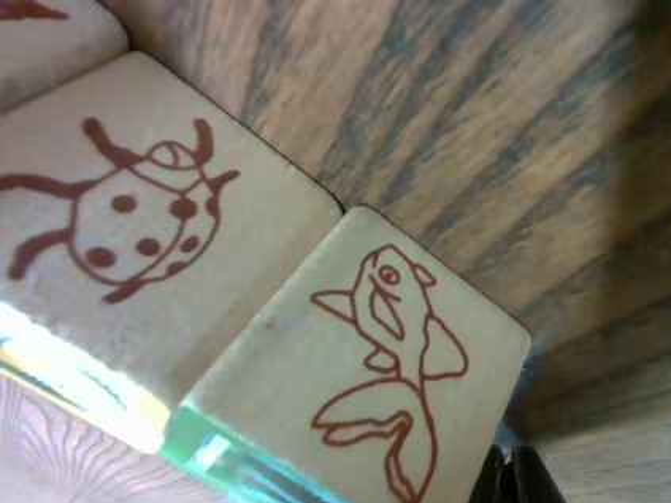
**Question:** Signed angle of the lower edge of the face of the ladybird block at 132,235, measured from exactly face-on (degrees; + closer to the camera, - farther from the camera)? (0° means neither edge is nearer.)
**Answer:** 22

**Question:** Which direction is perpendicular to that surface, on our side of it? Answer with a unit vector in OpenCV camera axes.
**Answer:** [0.21, -0.35, -0.91]

